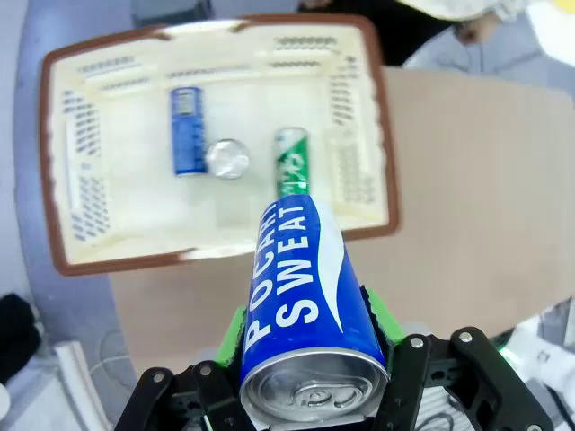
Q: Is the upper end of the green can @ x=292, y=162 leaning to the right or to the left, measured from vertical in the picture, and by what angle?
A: To the left by 1 deg
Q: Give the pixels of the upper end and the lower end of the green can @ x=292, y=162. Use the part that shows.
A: x=292, y=127 and x=293, y=197
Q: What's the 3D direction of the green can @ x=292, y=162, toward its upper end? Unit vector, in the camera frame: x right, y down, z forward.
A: (-0.02, -1.00, -0.08)
